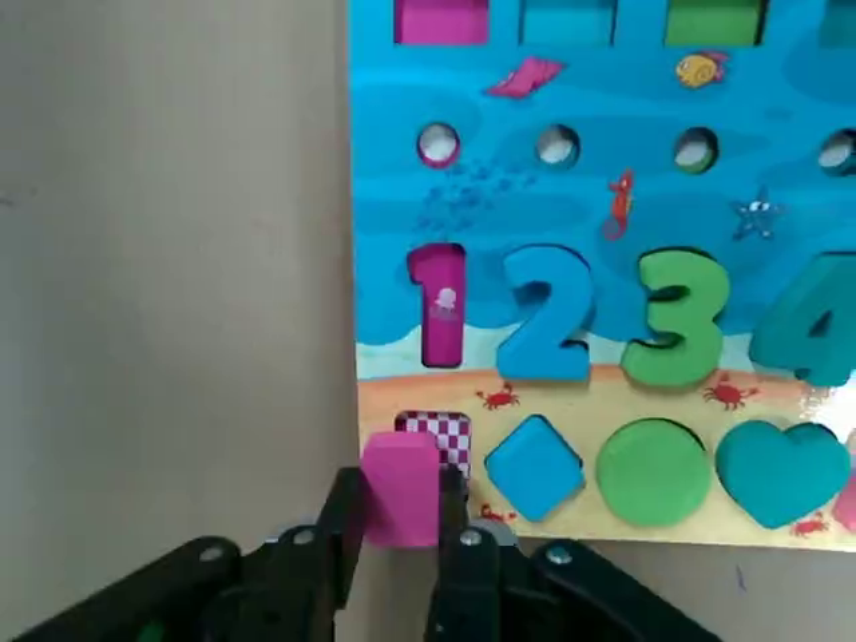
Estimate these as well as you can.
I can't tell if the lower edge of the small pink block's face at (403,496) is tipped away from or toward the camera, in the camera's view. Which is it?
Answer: Away from the camera.
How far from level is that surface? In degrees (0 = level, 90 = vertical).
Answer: 8°.
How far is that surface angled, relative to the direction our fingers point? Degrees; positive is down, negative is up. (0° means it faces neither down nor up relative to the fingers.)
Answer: 1
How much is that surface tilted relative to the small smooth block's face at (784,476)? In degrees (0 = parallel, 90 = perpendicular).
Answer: 7°.
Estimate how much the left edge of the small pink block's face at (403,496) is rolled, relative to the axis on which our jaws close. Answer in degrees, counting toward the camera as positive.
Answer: 0
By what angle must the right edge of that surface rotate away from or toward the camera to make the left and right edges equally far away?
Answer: Turn it 4° away from the camera.
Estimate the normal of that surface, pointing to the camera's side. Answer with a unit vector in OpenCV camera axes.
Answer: x=-0.01, y=0.13, z=-0.99
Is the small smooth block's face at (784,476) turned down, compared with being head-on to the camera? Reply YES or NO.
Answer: YES
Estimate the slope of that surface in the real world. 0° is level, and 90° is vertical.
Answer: 0°.
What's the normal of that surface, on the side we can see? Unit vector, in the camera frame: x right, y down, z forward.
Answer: x=-0.10, y=0.22, z=-0.97
